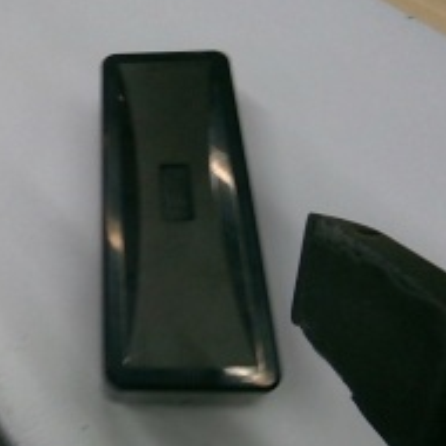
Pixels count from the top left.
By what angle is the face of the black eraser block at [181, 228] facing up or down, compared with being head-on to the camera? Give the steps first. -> Normal (right, down, forward): [0.19, -0.43, -0.88]
Result: 25° up
